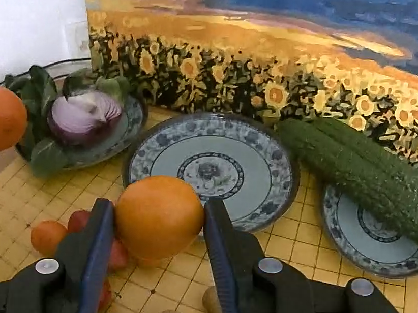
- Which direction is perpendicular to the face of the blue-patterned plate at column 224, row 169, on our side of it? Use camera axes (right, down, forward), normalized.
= [0.01, -0.72, -0.69]
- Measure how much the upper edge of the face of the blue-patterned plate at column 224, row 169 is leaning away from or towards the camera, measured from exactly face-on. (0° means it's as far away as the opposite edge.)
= 44 deg away
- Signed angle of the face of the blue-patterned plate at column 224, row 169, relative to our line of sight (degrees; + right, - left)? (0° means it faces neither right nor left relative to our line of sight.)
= 3
